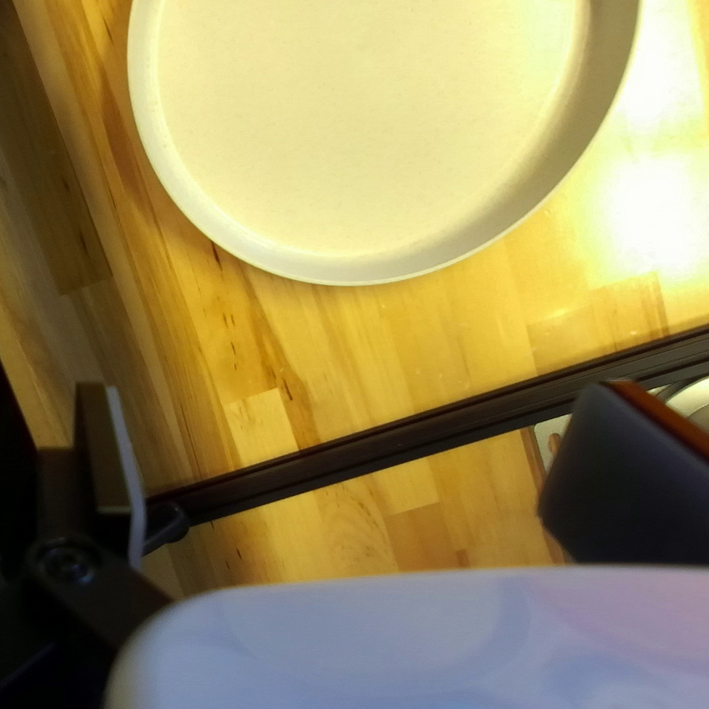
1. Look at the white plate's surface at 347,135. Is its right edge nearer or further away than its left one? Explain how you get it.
Normal (right, down, forward): [0.25, 0.19, -0.95]
Result: Further away
